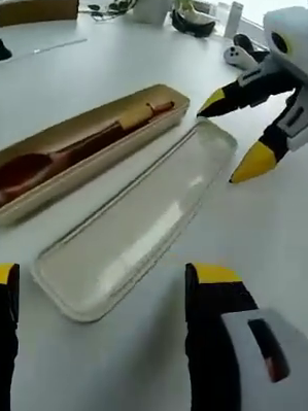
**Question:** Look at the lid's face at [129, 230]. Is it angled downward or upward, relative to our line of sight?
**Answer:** Up

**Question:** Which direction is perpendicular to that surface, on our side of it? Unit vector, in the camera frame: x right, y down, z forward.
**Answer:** (0.25, -0.53, -0.81)

